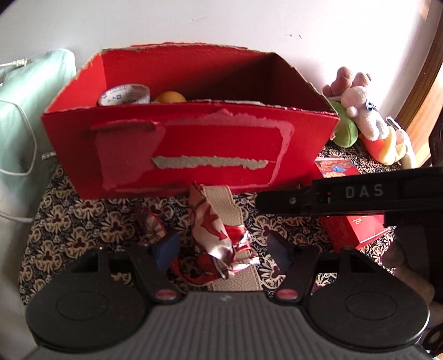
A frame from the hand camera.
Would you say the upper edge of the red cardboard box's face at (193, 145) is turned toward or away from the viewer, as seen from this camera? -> Toward
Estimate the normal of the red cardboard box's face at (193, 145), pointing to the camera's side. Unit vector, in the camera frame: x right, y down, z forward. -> (0.16, 0.78, -0.60)
